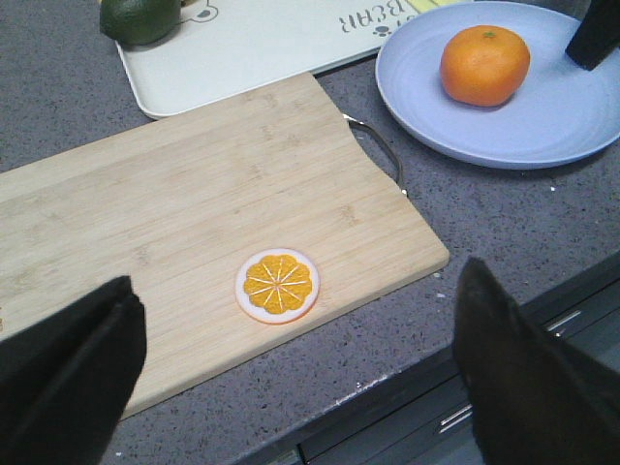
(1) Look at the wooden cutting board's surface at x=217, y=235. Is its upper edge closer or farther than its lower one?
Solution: Farther.
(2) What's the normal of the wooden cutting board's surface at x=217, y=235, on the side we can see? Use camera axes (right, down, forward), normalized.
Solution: [-0.05, -0.56, -0.82]
